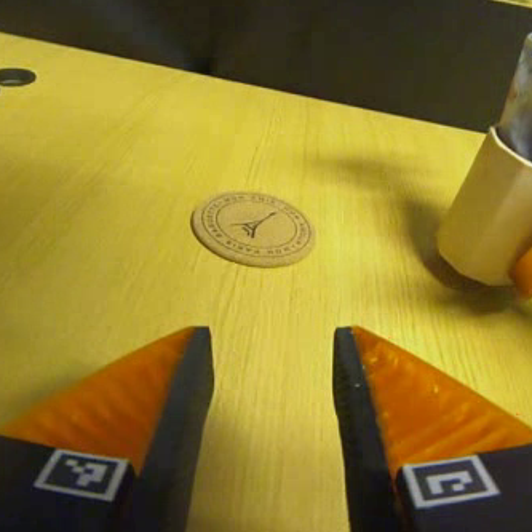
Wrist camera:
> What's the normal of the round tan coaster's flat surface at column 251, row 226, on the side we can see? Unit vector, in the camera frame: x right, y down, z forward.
(0.20, -0.72, -0.67)
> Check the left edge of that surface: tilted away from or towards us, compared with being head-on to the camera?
towards
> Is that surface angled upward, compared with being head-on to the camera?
yes
